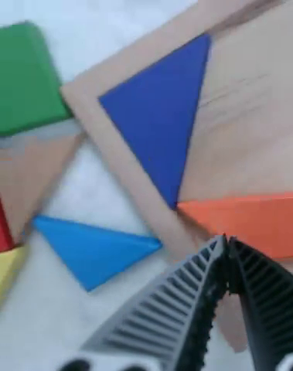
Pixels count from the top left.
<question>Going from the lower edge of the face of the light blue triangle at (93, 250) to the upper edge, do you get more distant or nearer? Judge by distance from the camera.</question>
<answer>Nearer</answer>
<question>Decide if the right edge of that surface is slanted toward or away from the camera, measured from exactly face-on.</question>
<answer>Toward</answer>
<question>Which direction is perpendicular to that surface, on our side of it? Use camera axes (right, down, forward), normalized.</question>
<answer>(-0.26, 0.11, -0.96)</answer>
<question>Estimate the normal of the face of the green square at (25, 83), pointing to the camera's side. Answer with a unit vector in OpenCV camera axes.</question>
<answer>(-0.24, 0.10, -0.97)</answer>
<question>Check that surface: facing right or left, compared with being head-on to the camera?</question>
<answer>Left</answer>
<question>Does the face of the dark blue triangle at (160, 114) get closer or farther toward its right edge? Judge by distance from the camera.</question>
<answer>Closer</answer>
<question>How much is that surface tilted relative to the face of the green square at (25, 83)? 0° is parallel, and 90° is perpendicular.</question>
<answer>0 degrees</answer>
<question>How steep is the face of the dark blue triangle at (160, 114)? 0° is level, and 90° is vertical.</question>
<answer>2 degrees</answer>
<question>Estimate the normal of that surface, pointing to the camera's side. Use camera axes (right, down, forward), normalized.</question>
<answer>(-0.24, 0.10, -0.97)</answer>
